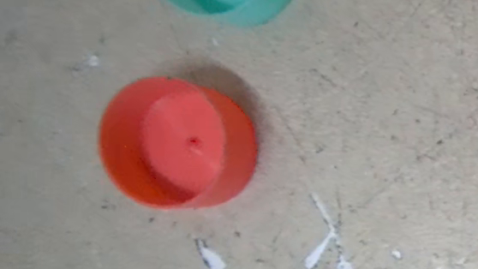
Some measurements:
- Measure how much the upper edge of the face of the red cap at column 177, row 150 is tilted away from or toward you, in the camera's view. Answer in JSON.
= {"direction": "toward", "degrees": 1}
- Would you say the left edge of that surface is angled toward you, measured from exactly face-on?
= Nope.
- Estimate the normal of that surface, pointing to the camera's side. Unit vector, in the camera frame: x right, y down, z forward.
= x=-0.66, y=-0.01, z=-0.75
